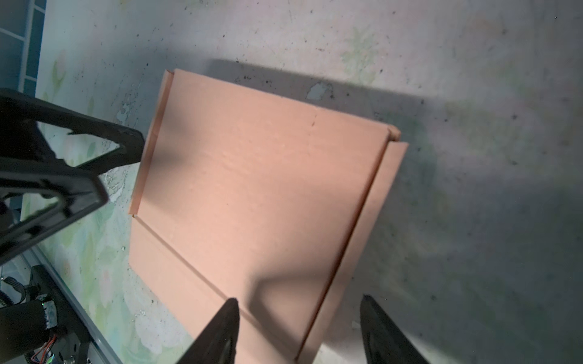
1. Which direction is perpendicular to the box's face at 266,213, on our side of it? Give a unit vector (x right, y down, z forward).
[-0.46, -0.08, -0.89]
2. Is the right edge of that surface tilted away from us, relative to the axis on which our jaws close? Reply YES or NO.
NO
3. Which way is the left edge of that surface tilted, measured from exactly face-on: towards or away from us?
Away from us
